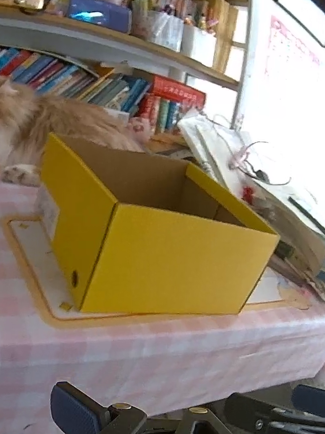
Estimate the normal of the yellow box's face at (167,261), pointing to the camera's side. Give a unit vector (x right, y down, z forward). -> x=0.47, y=0.49, z=-0.74
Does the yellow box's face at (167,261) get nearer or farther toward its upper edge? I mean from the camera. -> nearer
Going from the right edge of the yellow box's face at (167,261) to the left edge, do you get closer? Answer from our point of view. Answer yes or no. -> yes
